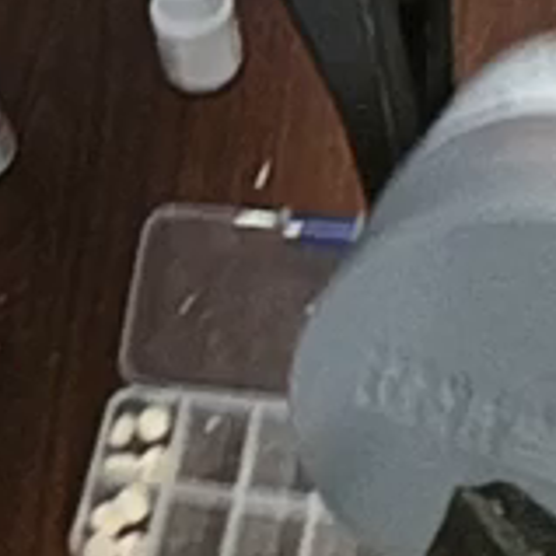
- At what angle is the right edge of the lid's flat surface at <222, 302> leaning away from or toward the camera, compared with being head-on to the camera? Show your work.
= Normal (right, down, forward): x=-0.08, y=-0.46, z=-0.89
Result: 8 degrees toward the camera
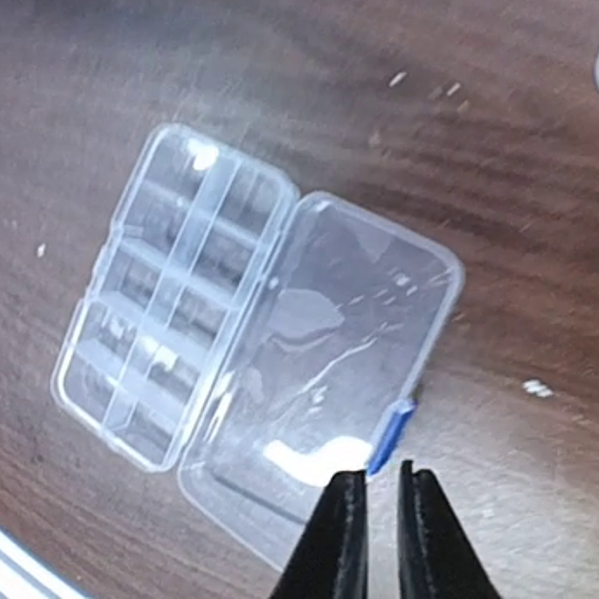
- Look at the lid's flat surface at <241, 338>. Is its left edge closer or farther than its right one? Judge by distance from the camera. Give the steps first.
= Normal (right, down, forward): x=-0.33, y=0.02, z=-0.94
Result: Farther
